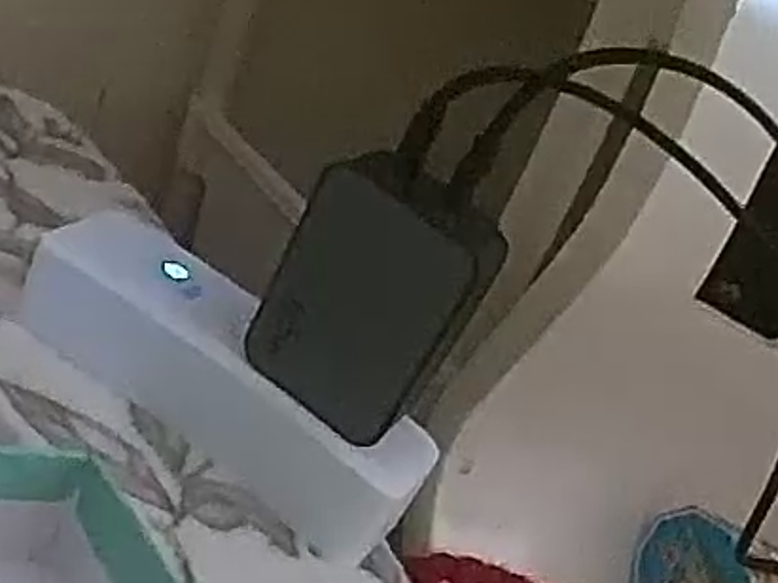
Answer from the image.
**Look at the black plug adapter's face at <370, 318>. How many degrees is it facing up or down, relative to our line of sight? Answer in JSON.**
{"direction": "down", "degrees": 17}

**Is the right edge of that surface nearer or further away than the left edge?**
nearer

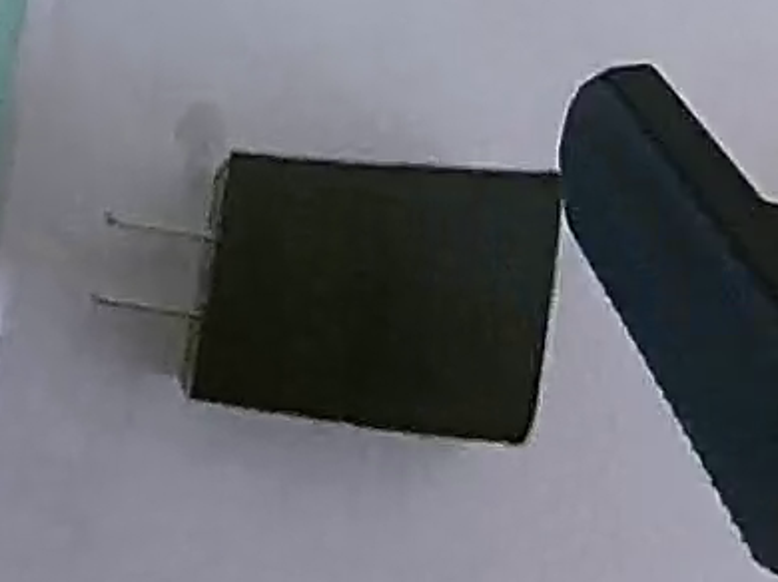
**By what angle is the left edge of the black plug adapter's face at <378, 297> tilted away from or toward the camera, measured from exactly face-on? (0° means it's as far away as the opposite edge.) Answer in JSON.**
{"direction": "toward", "degrees": 9}

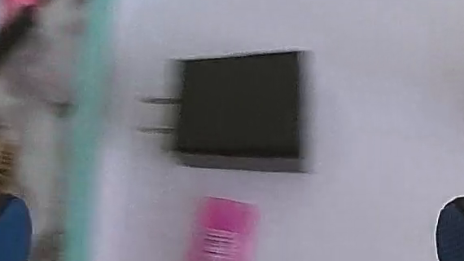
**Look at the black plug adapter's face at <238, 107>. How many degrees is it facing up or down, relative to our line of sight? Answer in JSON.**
{"direction": "up", "degrees": 20}

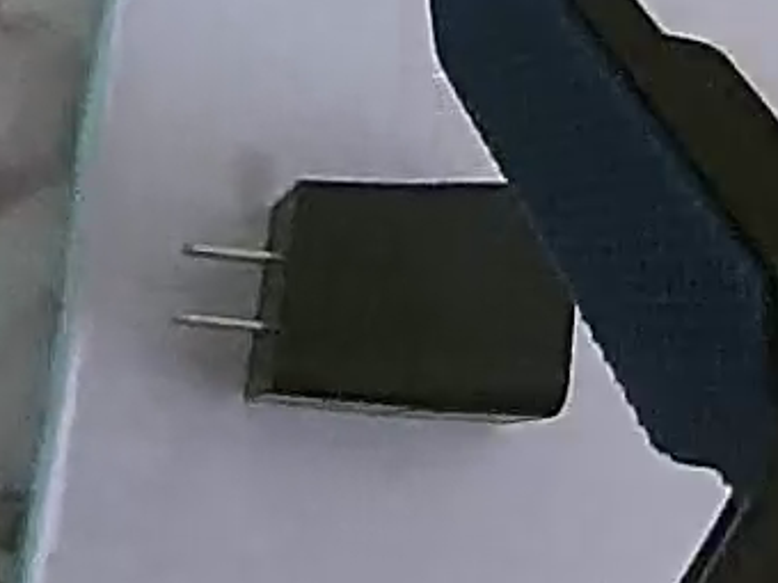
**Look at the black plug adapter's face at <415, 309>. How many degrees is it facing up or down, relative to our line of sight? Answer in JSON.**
{"direction": "up", "degrees": 6}

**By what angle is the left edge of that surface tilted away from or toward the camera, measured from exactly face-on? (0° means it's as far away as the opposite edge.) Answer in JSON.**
{"direction": "toward", "degrees": 14}

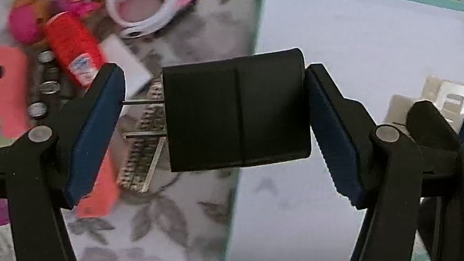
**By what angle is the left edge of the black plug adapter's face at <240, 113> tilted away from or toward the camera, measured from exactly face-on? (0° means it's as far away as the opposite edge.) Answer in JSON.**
{"direction": "toward", "degrees": 7}

